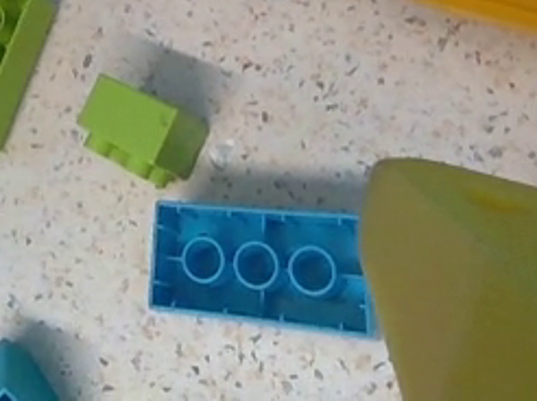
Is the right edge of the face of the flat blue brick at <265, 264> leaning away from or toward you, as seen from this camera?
toward

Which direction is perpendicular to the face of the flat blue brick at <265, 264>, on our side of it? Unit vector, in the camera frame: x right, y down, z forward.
[-0.30, -0.15, -0.94]

